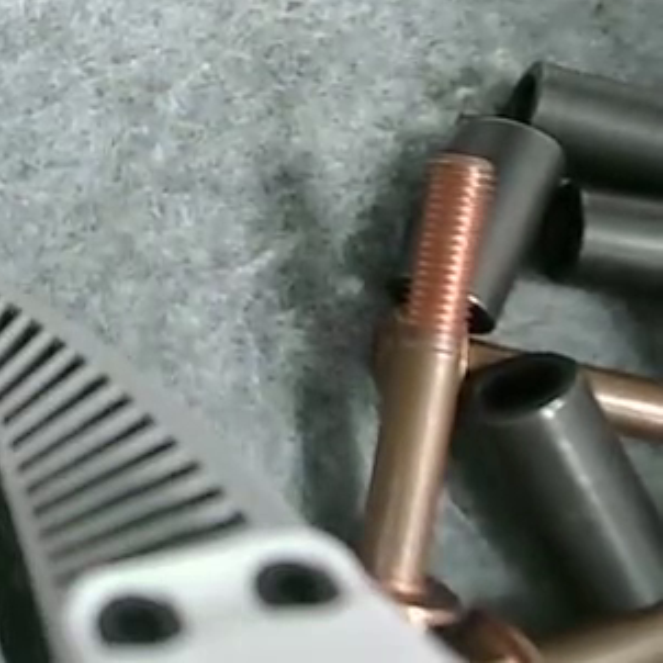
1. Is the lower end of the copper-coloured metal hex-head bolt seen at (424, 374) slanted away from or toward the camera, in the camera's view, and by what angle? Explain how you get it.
Ends: lower (385, 607); upper (461, 154)
Axis, upper to lower (right, down, forward): [-0.20, 0.98, -0.06]
Result: 2 degrees toward
